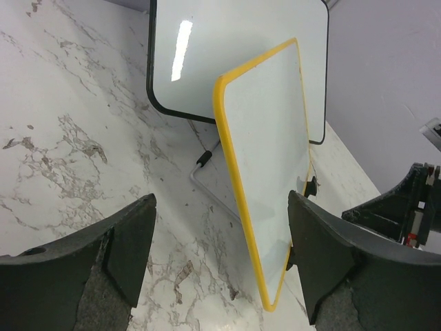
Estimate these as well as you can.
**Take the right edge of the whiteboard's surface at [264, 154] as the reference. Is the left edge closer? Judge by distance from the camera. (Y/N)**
Y

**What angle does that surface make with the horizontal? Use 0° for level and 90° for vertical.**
35°

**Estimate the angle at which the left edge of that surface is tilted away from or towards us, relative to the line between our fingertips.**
Towards by 64°

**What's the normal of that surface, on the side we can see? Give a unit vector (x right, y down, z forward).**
[0.89, -0.05, -0.46]

